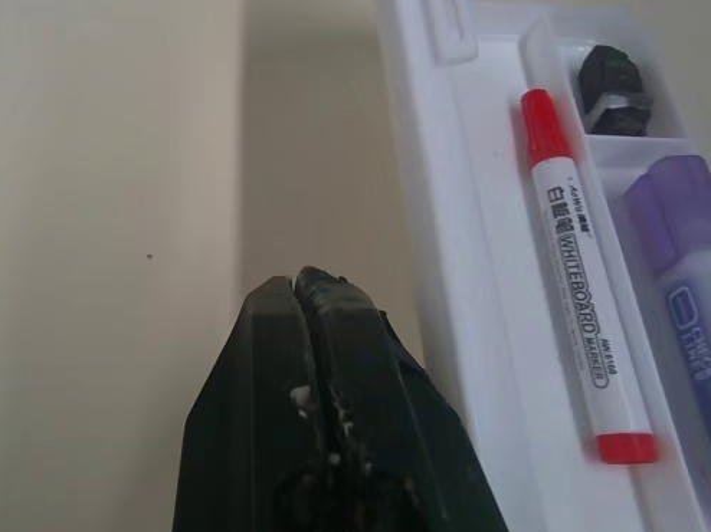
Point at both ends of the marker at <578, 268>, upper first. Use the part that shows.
<530, 90> and <630, 463>

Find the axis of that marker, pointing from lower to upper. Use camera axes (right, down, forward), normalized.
(-0.08, -0.92, 0.38)

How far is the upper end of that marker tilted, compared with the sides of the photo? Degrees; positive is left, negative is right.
15

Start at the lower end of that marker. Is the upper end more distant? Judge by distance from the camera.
yes

